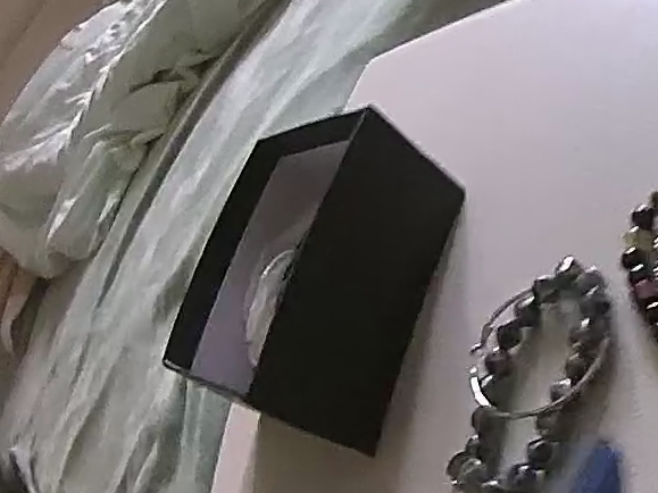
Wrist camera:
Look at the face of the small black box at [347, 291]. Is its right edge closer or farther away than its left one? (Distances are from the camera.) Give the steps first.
Normal (right, down, forward): (0.51, -0.01, -0.86)
Result: Farther away

